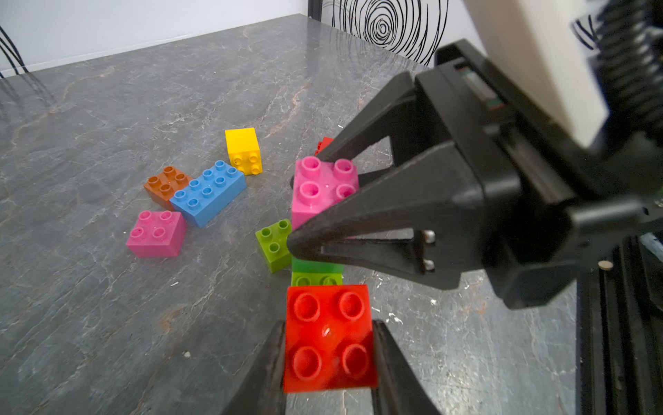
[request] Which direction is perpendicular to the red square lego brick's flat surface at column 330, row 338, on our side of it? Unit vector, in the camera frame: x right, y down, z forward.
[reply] [0.07, -0.46, -0.89]
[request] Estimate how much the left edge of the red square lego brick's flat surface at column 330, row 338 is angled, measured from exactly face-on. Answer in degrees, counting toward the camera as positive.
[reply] 4
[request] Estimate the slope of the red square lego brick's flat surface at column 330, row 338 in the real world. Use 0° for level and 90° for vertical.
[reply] 12 degrees
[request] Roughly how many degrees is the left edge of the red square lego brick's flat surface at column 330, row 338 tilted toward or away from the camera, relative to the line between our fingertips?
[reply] toward by 4 degrees
